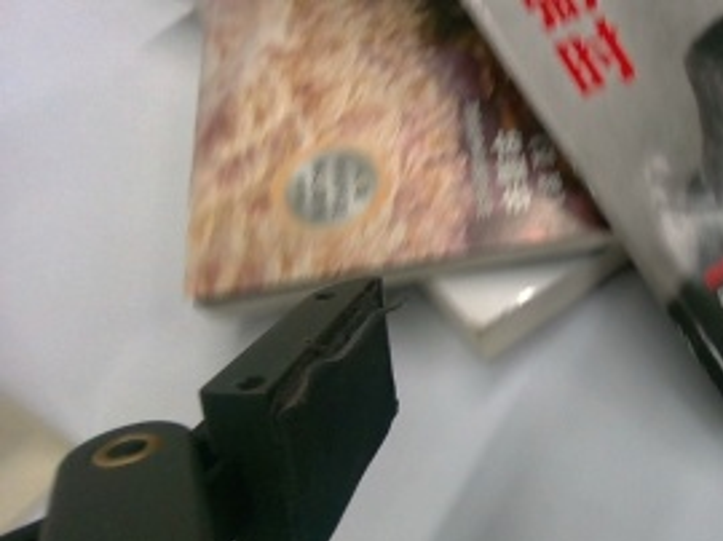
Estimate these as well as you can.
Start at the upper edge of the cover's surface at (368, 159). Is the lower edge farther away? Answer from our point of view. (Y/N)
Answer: N
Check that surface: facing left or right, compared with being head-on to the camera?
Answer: Left.
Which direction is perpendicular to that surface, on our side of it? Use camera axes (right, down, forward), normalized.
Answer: (-0.29, -0.47, -0.83)
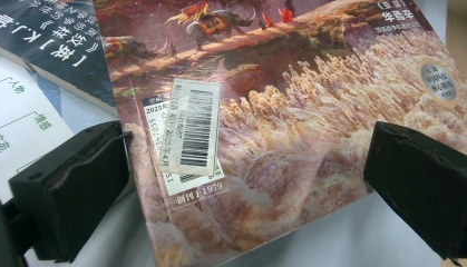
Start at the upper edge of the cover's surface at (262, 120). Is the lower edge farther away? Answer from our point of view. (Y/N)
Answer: N
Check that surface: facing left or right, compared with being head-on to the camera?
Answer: Right.
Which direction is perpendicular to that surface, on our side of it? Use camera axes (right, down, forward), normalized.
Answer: (0.19, -0.38, -0.91)
